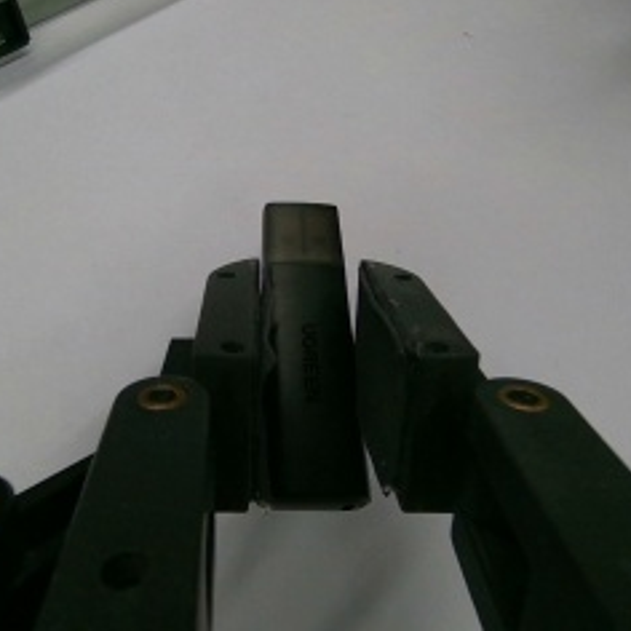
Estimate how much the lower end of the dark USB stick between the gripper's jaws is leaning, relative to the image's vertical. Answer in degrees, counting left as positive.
-2
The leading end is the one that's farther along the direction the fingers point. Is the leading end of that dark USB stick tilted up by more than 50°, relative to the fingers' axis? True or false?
false
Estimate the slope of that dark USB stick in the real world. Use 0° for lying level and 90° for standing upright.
1°
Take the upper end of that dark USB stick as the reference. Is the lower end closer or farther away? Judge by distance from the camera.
closer
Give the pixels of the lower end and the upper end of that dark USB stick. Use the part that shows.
(315,507) and (301,202)
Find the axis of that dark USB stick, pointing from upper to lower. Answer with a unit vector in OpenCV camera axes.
[0.05, 0.86, -0.51]
